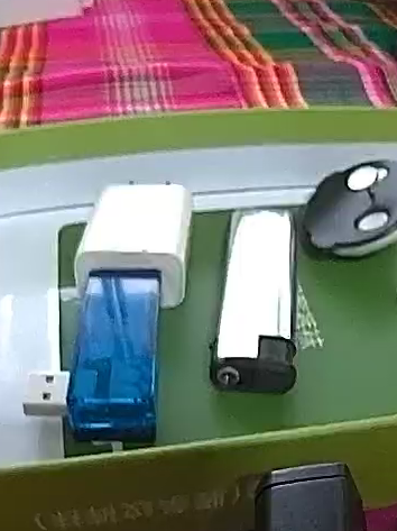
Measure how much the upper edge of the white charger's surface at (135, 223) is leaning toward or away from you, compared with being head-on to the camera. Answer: 57 degrees away
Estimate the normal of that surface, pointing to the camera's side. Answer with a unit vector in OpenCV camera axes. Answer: [0.02, -0.80, -0.60]
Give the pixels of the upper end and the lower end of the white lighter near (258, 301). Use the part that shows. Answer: (266, 210) and (252, 393)
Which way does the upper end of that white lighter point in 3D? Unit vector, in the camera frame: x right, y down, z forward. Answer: [0.11, -0.60, 0.79]
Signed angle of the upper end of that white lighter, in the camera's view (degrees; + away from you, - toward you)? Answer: 51
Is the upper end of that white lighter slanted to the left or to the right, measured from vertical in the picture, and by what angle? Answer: 4 degrees right
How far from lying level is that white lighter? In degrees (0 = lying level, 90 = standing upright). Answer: 0 degrees
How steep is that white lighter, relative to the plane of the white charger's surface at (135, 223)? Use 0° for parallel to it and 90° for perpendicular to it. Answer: 0 degrees
